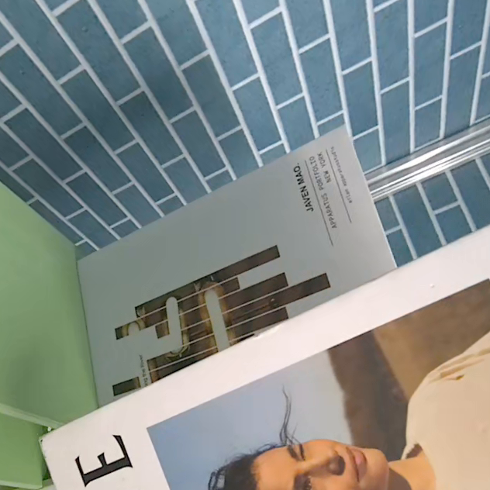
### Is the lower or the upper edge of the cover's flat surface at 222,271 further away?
the upper edge

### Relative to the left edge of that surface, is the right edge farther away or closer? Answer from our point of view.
closer

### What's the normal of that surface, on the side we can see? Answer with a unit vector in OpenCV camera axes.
[-0.19, -0.40, -0.90]

